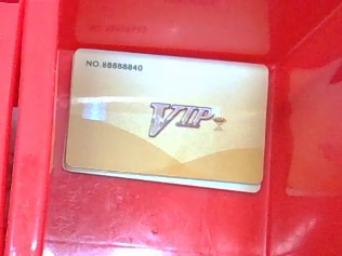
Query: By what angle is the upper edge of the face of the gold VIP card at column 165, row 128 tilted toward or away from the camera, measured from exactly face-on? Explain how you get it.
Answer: Normal (right, down, forward): [0.29, -0.33, -0.90]
Result: 20° away
